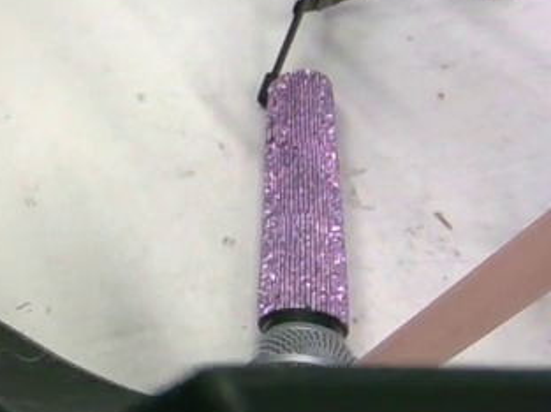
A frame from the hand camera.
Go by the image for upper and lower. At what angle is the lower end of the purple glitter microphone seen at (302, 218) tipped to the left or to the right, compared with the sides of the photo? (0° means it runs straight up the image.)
right by 2 deg
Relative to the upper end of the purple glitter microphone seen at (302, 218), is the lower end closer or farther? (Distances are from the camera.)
closer
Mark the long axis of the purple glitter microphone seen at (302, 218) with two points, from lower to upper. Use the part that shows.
(306, 368) and (297, 71)
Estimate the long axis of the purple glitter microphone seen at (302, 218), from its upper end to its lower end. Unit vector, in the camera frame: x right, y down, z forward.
[-0.01, 0.77, -0.64]
